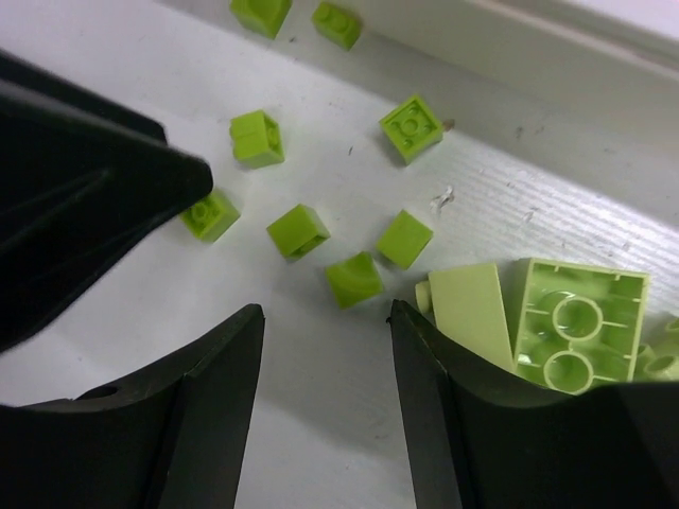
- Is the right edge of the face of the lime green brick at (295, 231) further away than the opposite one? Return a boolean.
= false
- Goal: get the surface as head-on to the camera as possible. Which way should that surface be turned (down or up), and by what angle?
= turn it down by 6°
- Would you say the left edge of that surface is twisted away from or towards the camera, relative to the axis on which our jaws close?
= away
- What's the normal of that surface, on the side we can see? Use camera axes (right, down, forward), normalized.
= [-0.24, -0.05, -0.97]
